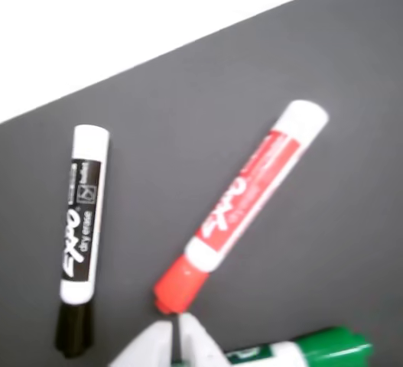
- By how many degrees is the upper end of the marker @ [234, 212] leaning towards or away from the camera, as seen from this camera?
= 5° away
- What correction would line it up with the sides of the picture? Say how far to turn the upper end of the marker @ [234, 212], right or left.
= Turn it 37° left
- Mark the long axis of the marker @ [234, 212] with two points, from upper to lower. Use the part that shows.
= [315, 104] and [161, 310]
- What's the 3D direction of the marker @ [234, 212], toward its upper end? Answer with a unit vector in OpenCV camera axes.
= x=0.59, y=-0.80, z=0.09
